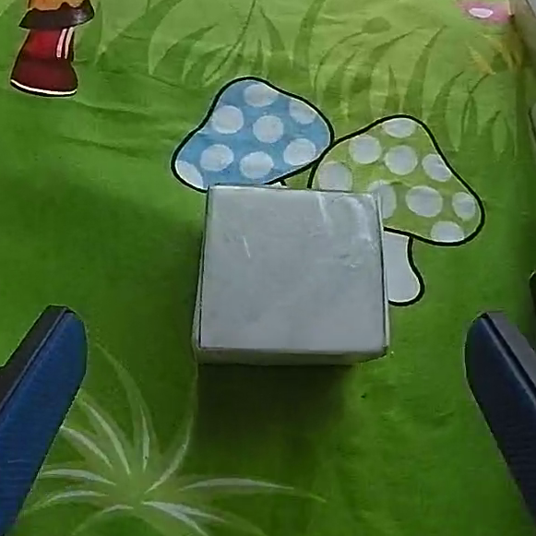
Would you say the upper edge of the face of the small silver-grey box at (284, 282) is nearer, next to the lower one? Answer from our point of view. No
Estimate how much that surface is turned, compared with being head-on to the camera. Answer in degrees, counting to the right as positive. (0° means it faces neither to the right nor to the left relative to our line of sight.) 8
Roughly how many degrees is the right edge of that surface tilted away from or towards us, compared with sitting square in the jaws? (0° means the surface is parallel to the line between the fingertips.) Away by 6°
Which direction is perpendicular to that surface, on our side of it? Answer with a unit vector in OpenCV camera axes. [0.11, -0.23, -0.97]
